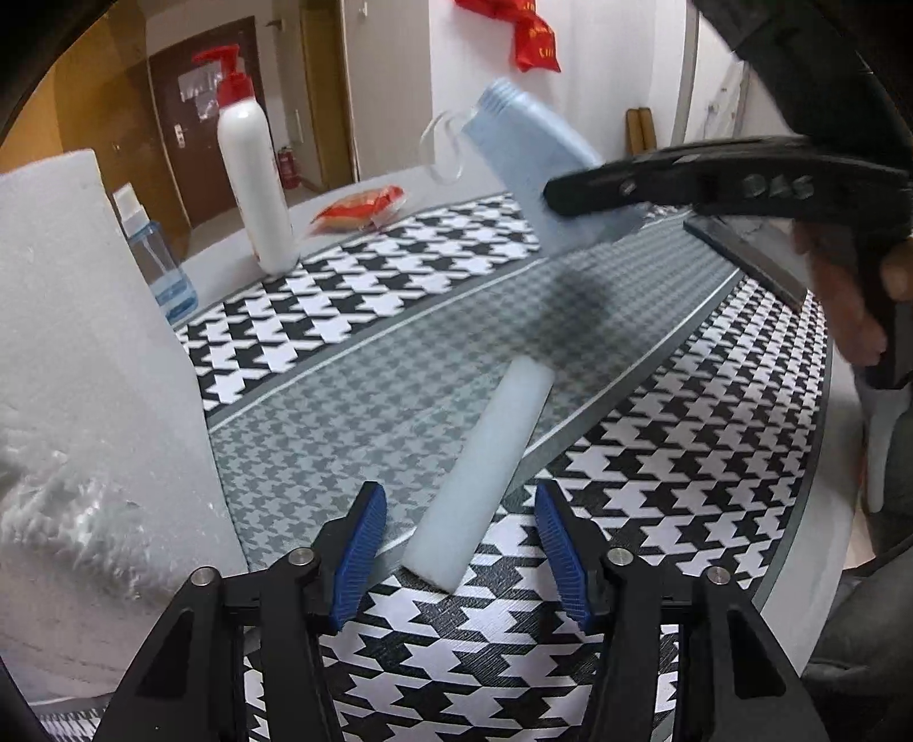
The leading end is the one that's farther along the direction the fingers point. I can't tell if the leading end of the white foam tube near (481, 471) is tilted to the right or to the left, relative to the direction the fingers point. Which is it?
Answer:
Right.
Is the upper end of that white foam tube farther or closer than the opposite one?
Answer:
Farther.
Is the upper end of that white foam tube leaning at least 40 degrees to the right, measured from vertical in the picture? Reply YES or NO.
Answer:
NO
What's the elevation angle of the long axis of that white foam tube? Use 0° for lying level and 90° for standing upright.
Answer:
1 degree.
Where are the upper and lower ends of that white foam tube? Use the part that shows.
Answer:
(537, 361) and (422, 579)
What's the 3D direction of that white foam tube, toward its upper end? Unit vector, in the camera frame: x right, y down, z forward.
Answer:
[0.45, -0.66, 0.60]
